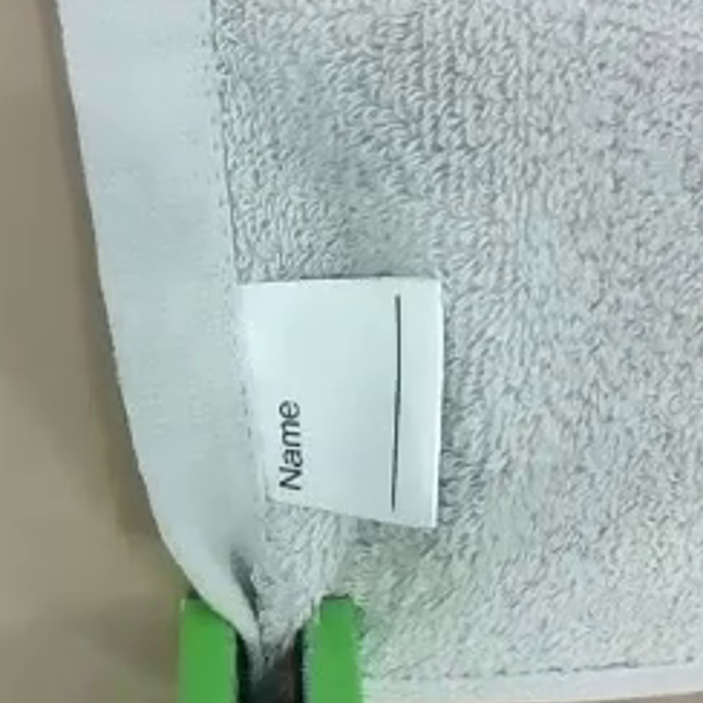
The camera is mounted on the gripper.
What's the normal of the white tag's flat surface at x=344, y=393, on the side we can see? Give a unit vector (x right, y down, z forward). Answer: [0.11, 0.35, -0.93]
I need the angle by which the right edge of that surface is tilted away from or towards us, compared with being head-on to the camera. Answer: 7 degrees away from us
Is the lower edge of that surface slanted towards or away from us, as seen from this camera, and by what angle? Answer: 23 degrees away from us
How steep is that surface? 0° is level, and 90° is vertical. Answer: 2 degrees
